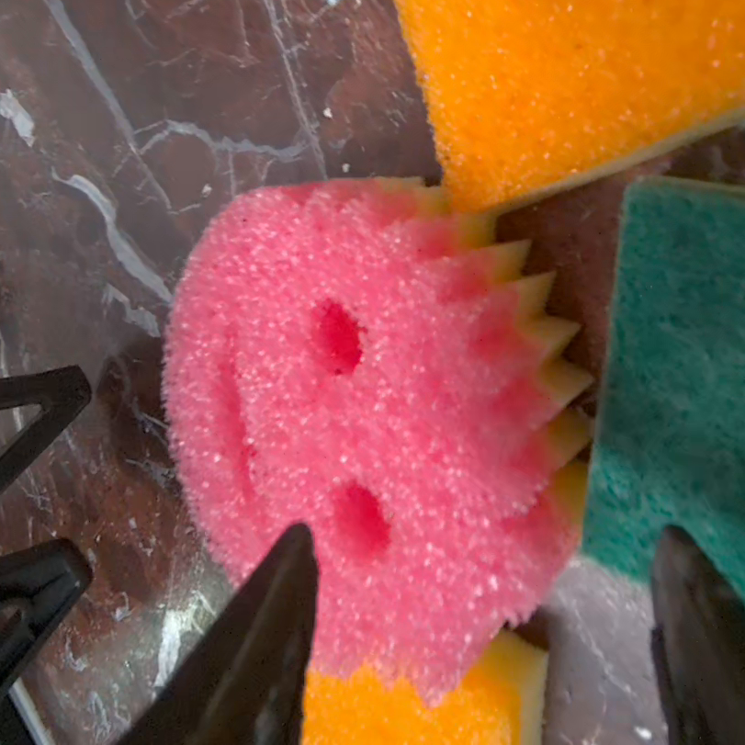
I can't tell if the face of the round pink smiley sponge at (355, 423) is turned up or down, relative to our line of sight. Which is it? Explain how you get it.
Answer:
Normal (right, down, forward): x=-0.63, y=0.26, z=-0.73
Result: down
